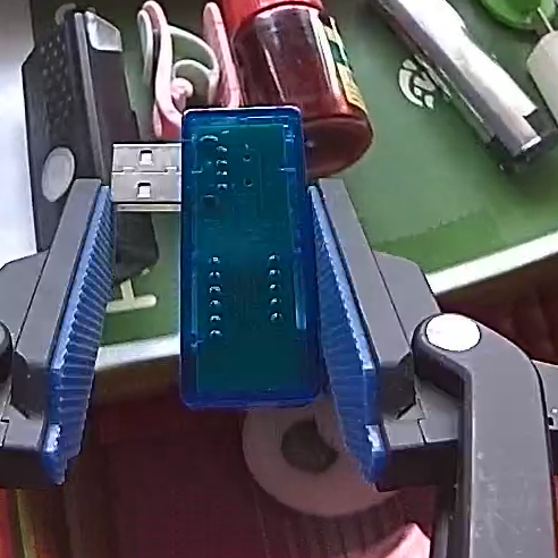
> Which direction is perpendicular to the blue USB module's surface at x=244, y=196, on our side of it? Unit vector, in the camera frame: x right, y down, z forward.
[0.06, -0.32, -0.95]
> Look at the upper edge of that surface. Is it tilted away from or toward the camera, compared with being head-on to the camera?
Away.
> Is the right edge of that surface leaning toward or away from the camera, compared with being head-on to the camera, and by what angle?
1 deg away.
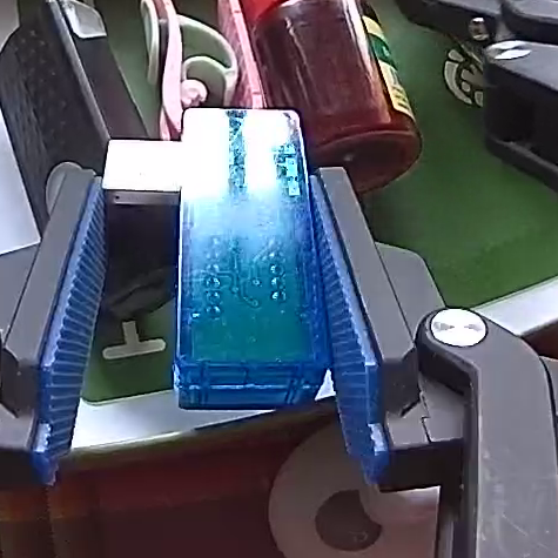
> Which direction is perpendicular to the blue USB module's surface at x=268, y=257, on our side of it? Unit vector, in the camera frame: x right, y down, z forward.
[0.12, -0.46, -0.88]
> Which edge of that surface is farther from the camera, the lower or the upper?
Upper.
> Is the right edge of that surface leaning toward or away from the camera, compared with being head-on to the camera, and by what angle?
7 deg away.
